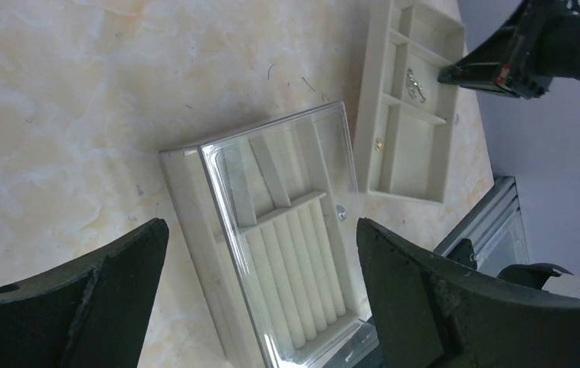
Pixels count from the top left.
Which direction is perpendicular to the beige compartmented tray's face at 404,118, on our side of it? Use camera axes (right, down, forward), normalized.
(0.55, 0.07, -0.83)
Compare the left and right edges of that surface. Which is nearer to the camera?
The left edge.
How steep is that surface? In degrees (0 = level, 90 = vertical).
4 degrees.
